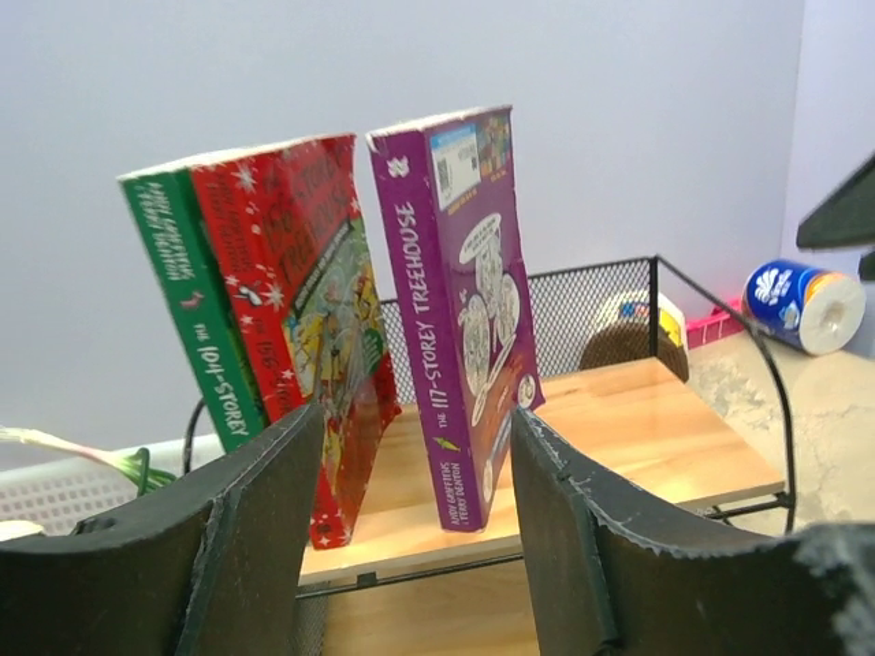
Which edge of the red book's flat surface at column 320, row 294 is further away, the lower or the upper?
The upper edge.
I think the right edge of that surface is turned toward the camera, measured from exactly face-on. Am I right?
No.
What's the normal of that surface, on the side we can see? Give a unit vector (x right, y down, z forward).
[0.98, -0.08, -0.17]
